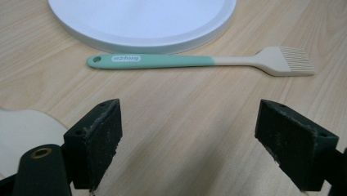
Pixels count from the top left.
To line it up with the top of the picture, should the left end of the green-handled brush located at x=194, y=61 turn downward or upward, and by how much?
0 deg

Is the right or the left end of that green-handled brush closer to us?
The left end

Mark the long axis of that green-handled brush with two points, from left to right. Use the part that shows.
x=86, y=62 and x=318, y=60

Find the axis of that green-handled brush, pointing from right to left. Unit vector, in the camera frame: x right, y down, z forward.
(-1.00, 0.03, -0.09)

